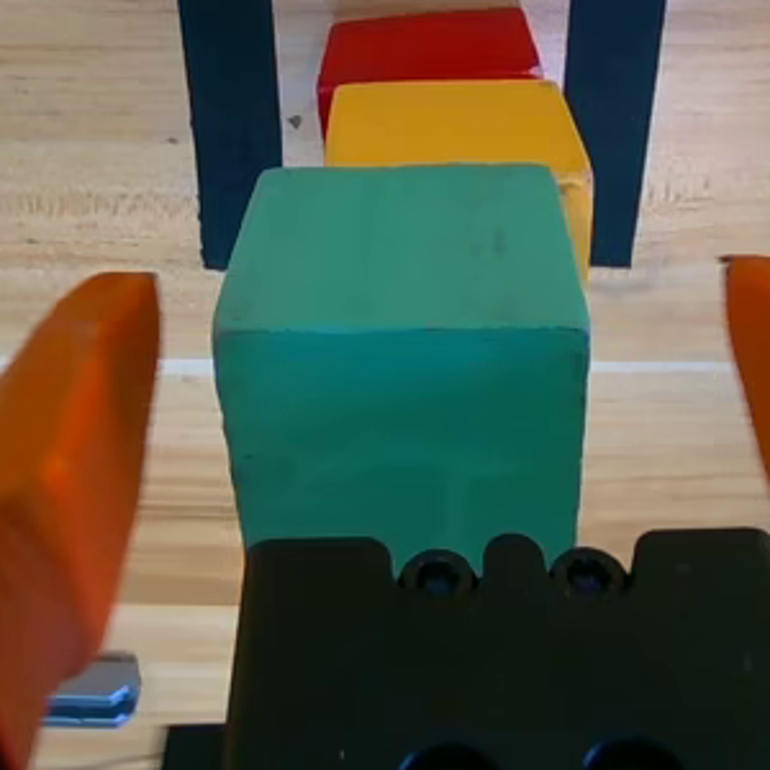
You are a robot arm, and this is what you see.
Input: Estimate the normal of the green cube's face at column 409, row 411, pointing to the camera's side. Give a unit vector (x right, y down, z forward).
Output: x=0.00, y=0.59, z=-0.81
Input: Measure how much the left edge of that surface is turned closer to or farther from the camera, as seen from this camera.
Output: 2 degrees closer
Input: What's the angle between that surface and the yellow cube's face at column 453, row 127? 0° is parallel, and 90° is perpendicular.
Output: 85 degrees
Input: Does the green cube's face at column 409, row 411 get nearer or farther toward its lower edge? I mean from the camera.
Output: farther
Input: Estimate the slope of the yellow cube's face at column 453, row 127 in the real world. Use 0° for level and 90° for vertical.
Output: 87 degrees
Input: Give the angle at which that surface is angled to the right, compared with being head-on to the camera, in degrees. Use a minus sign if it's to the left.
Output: -4
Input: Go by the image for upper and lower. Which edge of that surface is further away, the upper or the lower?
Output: upper
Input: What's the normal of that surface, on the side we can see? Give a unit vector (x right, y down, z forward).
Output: x=-0.07, y=-0.76, z=-0.65
